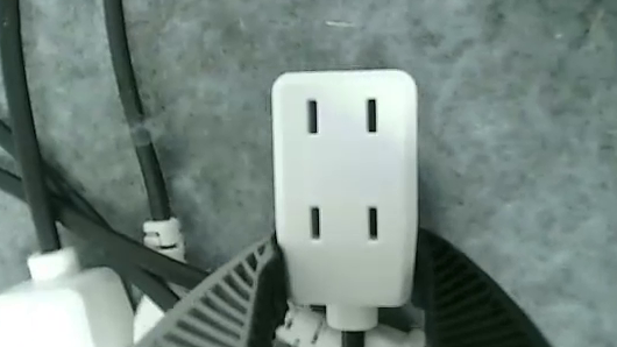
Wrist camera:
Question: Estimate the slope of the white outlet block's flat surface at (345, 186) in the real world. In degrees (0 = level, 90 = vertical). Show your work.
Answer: Normal (right, down, forward): [-0.23, 0.15, -0.96]
Up: [-0.30, 0.15, -0.94]
Result: 4 deg.

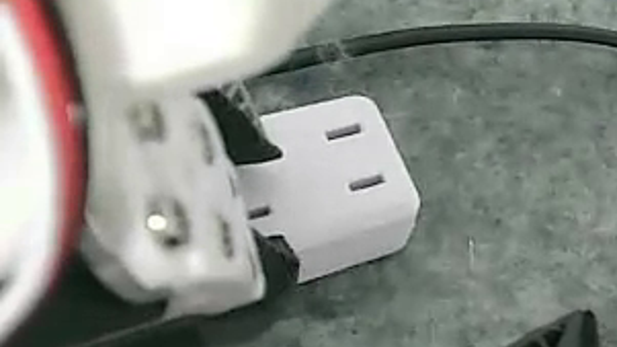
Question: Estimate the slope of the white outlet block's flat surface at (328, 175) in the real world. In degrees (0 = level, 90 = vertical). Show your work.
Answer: Normal (right, down, forward): [0.04, -0.55, -0.83]
Up: [0.00, -0.53, -0.85]
Result: 3 deg.

